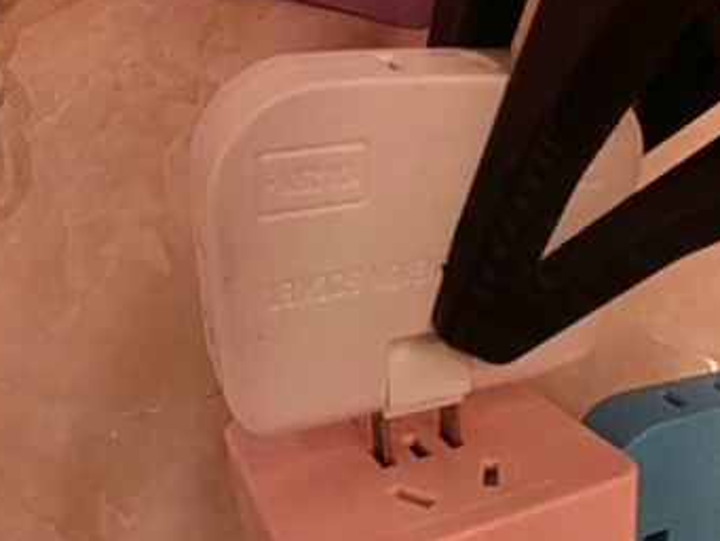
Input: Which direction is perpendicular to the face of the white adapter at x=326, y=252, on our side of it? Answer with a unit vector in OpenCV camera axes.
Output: x=0.30, y=0.40, z=-0.87
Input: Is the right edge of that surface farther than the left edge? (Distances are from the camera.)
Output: Yes.
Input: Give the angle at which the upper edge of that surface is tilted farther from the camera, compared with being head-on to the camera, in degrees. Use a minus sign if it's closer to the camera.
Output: -23
